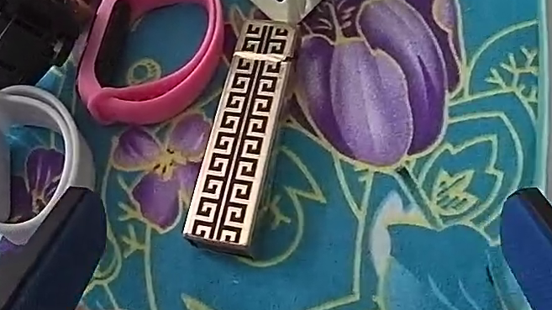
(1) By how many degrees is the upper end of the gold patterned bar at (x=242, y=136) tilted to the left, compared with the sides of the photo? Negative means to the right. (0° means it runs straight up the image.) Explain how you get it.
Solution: Ends: upper (x=271, y=21); lower (x=215, y=250)
Result: -14
